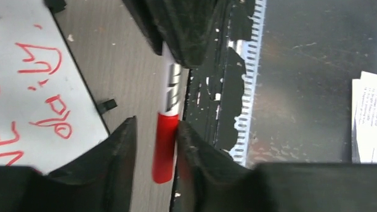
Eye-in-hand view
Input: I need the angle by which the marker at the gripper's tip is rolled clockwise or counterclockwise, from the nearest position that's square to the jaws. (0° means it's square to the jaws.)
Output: 3 degrees clockwise.
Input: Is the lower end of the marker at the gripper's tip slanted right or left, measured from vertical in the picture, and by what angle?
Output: 5 degrees left.
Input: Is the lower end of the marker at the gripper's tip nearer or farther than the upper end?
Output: Farther.
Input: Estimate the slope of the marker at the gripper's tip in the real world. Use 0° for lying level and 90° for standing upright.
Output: 25 degrees.
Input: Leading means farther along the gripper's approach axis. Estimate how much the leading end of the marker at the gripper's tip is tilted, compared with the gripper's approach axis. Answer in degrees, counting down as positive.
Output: -66
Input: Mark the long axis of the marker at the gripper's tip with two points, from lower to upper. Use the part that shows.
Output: (162, 183) and (173, 43)
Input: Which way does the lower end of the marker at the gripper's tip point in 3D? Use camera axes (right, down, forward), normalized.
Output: [-0.10, 0.88, 0.47]
